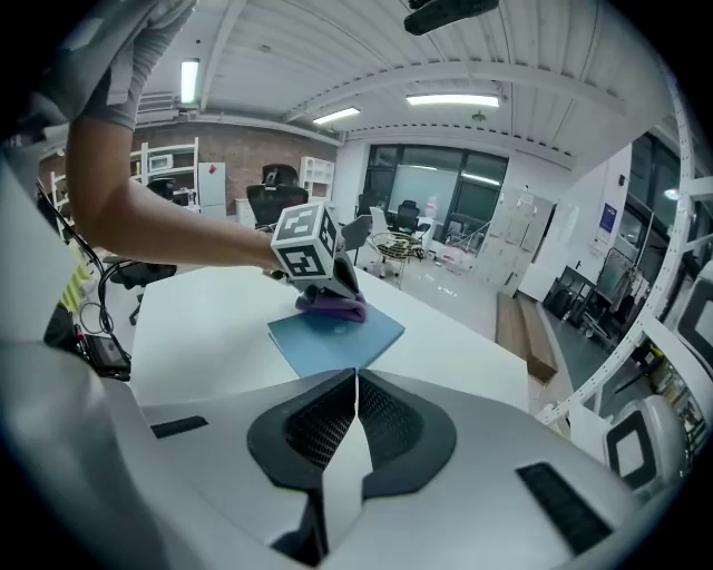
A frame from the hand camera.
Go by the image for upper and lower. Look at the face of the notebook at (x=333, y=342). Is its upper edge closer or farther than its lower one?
farther
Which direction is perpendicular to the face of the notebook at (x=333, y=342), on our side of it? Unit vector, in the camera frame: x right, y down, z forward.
(0.18, -0.84, -0.51)
